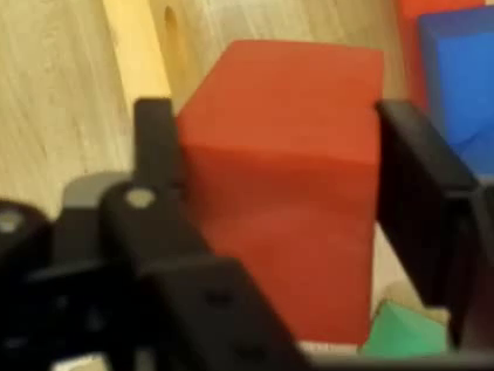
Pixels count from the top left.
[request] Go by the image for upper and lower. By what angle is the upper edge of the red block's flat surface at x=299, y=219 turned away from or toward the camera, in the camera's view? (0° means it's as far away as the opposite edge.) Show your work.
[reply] Normal (right, down, forward): [-0.11, 0.36, -0.93]
Result: 23° toward
